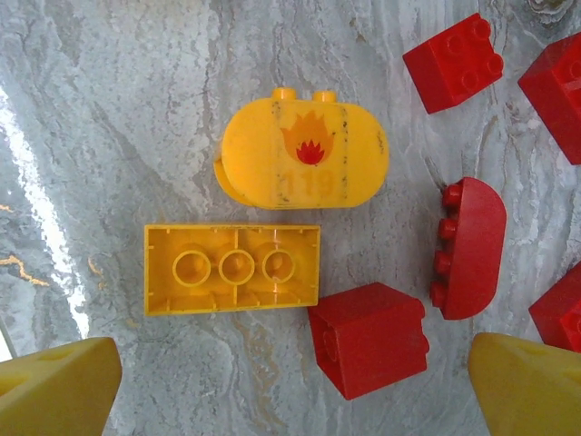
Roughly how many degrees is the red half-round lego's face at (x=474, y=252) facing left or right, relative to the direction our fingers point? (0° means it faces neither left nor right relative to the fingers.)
Left by 13°.

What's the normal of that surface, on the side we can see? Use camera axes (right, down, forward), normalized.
[-0.21, 0.02, -0.98]

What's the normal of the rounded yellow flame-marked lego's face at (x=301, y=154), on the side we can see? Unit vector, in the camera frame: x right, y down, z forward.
[0.30, 0.07, -0.95]

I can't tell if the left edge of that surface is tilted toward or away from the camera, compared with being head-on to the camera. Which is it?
Toward.

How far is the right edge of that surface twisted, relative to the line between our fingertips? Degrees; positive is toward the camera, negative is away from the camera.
-18

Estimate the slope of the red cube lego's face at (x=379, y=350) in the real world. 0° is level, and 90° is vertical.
2°.

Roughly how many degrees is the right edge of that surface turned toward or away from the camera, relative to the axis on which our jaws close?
Away by 17°.

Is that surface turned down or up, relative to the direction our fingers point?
Up.

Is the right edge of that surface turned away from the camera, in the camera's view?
Yes.

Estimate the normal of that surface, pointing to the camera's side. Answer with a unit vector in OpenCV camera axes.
[0.29, 0.04, -0.96]

